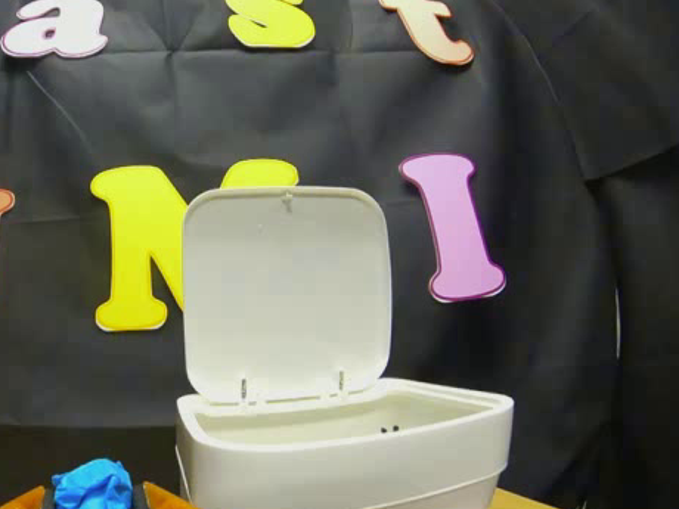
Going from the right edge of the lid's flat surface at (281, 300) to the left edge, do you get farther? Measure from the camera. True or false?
false

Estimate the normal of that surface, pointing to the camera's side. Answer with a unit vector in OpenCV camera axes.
[0.37, -0.12, -0.92]

